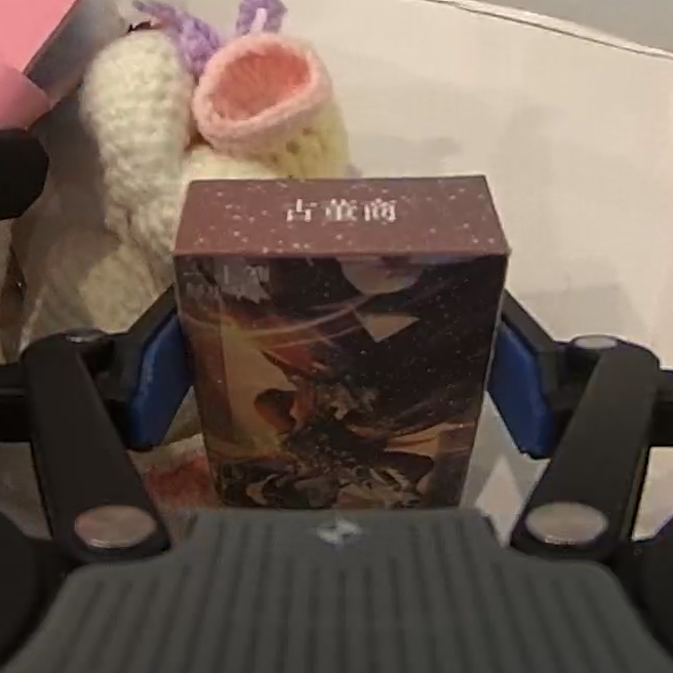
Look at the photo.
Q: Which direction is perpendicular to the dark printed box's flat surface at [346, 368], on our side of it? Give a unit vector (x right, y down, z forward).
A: [-0.04, 0.59, -0.81]
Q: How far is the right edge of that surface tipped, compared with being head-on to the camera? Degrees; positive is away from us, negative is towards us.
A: -2
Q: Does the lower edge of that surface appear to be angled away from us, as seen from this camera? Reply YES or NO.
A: YES
